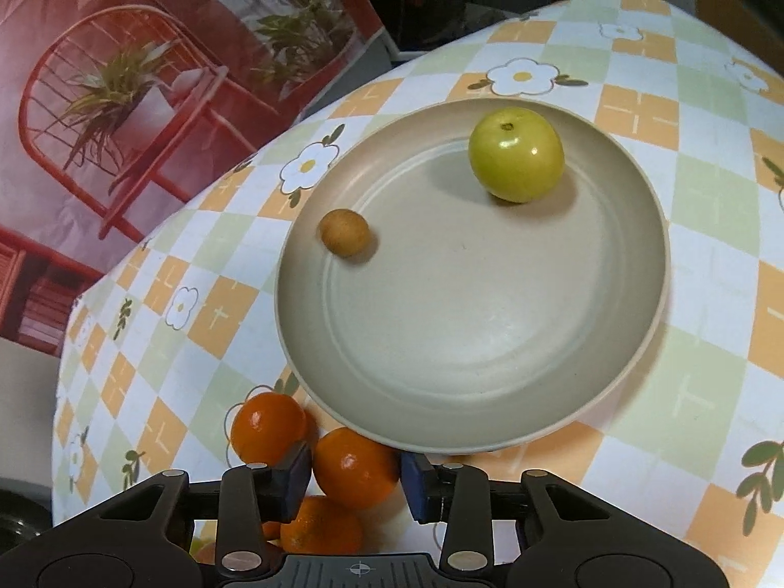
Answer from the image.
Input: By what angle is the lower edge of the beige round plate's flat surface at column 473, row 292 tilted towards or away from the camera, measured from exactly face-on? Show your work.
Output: Normal (right, down, forward): [-0.40, -0.41, -0.82]
Result: Towards the camera by 25°
